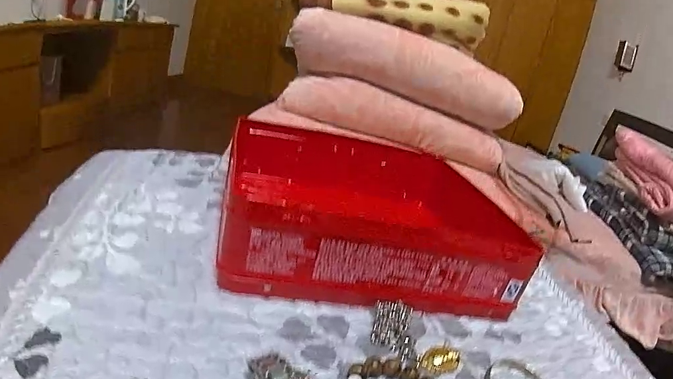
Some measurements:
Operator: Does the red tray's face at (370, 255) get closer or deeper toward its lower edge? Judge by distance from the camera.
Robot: deeper
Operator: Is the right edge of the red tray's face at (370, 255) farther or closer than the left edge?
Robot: farther
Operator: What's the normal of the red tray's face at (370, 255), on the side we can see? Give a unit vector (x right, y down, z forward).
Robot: [0.19, 0.36, -0.91]
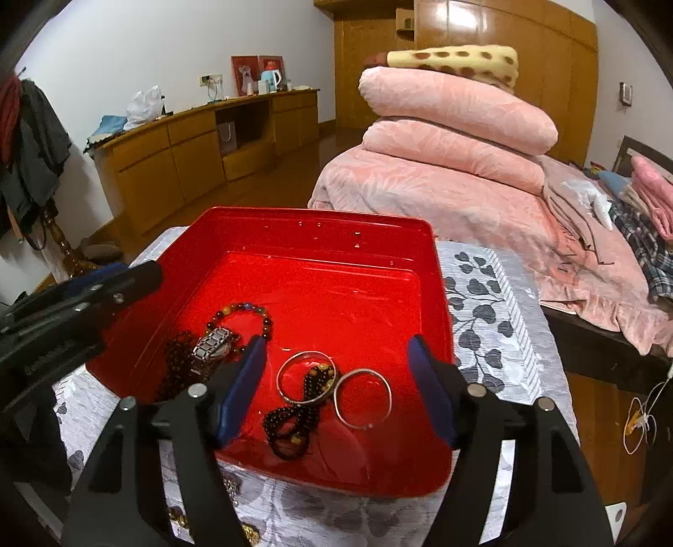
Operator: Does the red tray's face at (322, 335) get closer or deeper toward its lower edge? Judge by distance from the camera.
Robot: closer
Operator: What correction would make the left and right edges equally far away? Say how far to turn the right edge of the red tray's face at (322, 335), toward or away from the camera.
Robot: turn it away from the camera by 3°
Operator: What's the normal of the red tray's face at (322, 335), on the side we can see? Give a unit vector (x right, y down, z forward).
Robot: [-0.01, -0.75, -0.66]
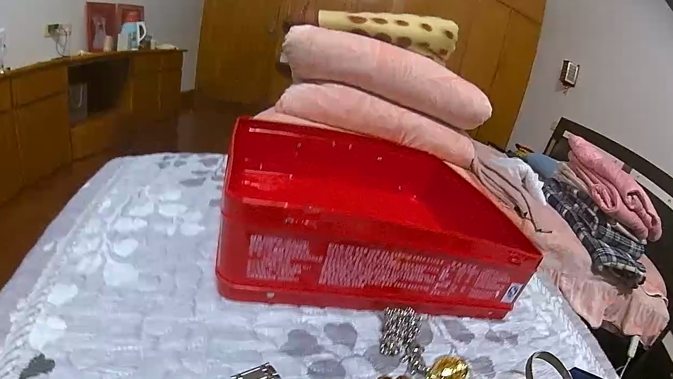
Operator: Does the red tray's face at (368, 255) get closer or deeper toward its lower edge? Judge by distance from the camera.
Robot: deeper
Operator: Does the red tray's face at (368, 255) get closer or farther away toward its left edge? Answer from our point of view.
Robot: closer
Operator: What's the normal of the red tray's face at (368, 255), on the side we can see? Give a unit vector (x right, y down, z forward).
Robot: [0.21, 0.39, -0.89]
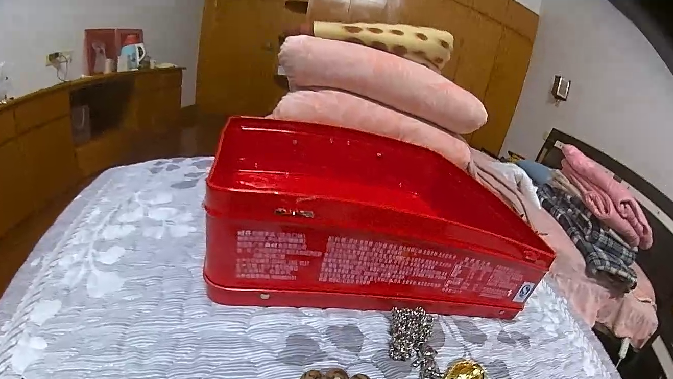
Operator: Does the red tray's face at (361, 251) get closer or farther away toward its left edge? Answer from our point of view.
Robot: closer
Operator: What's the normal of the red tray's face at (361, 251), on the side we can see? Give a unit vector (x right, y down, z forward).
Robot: [0.23, 0.37, -0.90]
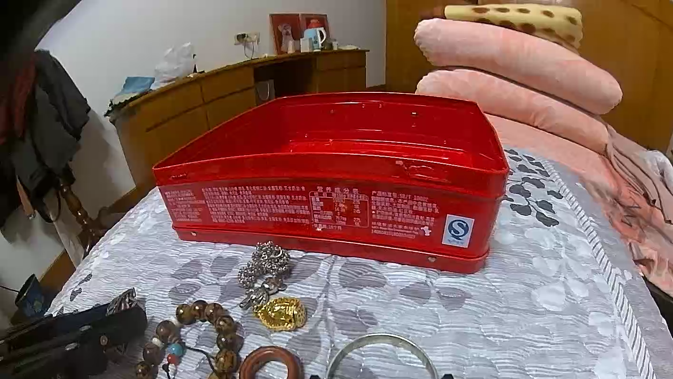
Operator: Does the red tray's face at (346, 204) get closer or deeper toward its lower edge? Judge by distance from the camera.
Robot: deeper
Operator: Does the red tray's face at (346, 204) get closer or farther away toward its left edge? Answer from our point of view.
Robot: farther away
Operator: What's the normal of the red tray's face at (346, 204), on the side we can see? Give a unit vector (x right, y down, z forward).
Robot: [-0.32, 0.44, -0.84]
